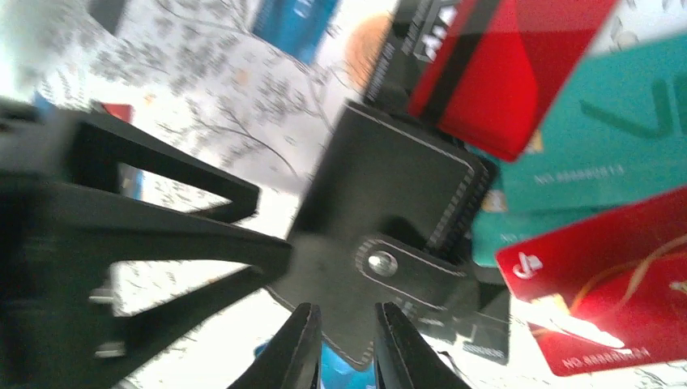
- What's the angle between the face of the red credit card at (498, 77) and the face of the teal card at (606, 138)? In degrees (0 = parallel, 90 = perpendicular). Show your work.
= Normal (right, down, forward): (-0.50, -0.02, -0.86)
Other normal: (-0.51, -0.02, -0.86)
Result: 1 degree
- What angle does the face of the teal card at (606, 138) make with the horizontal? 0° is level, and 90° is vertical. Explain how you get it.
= Normal (right, down, forward): (-0.51, -0.02, -0.86)
Up: (-0.51, 0.01, -0.86)
Result: 2 degrees
